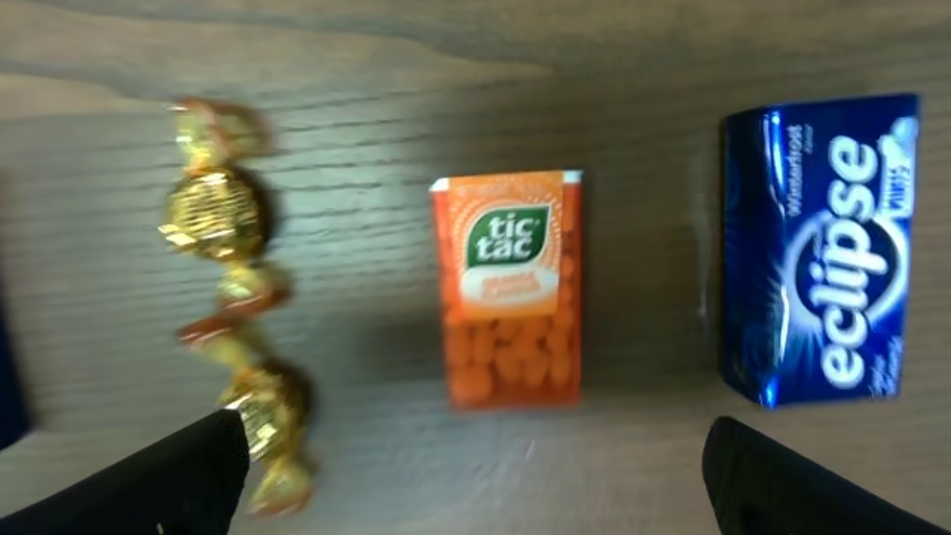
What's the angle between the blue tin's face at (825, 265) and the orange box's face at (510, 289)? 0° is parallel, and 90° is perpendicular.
6 degrees
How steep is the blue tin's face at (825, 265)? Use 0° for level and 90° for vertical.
7 degrees
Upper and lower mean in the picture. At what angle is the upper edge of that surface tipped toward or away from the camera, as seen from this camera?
toward the camera by 9 degrees
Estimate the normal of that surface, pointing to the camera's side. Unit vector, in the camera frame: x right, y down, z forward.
[-0.05, 0.13, -0.99]
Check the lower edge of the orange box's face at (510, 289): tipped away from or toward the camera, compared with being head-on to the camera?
away from the camera
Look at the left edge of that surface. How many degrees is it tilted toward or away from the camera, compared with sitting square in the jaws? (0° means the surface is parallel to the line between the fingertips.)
toward the camera by 5 degrees
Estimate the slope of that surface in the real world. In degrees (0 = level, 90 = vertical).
2 degrees
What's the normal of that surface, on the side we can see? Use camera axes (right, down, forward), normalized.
[0.05, 0.19, -0.98]
